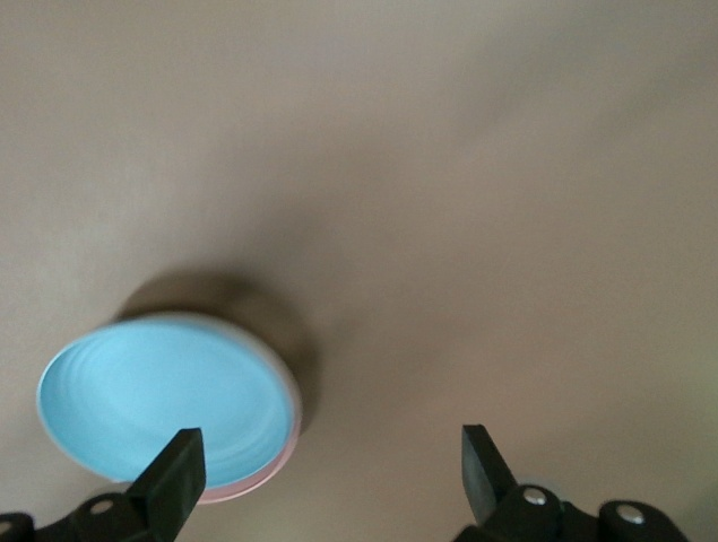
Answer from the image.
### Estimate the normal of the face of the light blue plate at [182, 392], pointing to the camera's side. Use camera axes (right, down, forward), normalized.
x=0.03, y=0.38, z=-0.92

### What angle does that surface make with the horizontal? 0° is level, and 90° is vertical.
2°

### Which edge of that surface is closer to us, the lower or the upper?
upper

